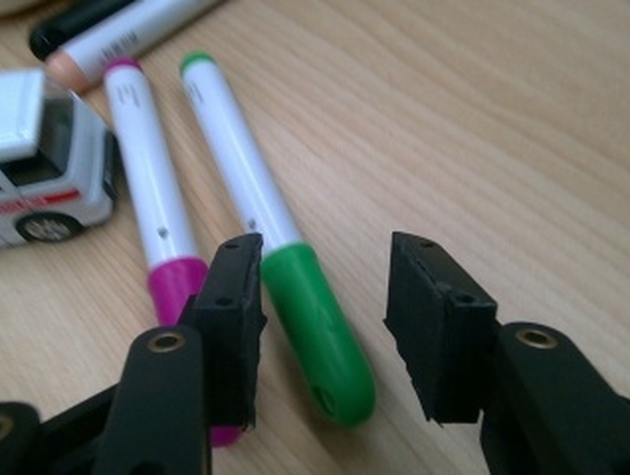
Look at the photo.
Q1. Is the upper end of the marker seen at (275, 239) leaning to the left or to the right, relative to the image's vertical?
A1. to the left

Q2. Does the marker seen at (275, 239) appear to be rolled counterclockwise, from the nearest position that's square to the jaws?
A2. yep

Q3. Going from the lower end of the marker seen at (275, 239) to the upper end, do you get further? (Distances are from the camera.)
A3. yep

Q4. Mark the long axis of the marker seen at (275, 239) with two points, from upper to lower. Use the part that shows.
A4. (192, 53) and (358, 423)

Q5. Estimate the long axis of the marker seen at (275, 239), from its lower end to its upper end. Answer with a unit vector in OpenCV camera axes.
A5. (-0.41, -0.83, 0.39)

